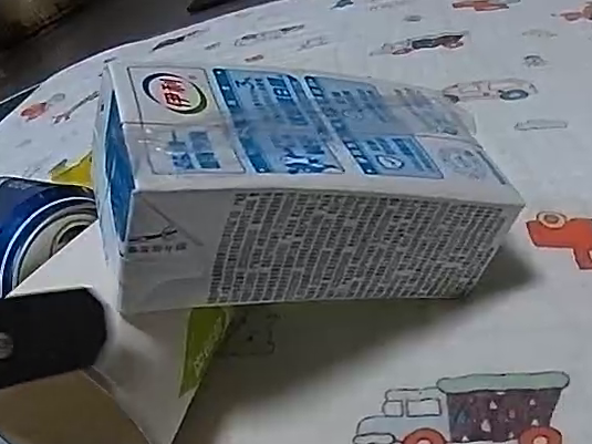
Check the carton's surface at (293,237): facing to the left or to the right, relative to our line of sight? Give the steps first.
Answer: Normal (right, down, forward): [0.34, 0.61, -0.71]
Result: To the right
